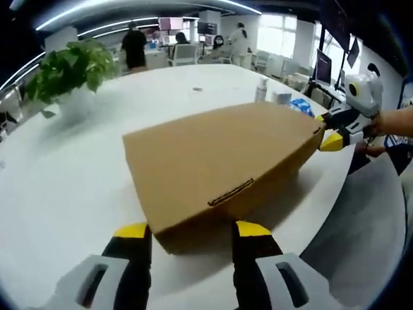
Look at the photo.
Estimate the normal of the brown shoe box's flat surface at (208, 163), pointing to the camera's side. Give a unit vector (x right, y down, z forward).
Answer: x=-0.04, y=-0.80, z=-0.59
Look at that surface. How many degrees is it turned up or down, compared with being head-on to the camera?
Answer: 50 degrees up
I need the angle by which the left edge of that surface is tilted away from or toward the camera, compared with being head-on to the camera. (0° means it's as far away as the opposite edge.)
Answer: 3 degrees away from the camera
